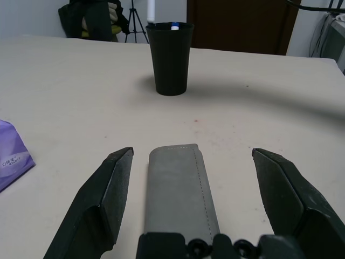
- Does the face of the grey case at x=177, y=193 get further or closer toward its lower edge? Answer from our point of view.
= closer
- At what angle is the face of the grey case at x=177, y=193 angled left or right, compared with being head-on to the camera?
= 1° left
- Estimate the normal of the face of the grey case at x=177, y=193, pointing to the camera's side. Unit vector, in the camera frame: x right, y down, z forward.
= x=-0.04, y=-0.81, z=-0.59
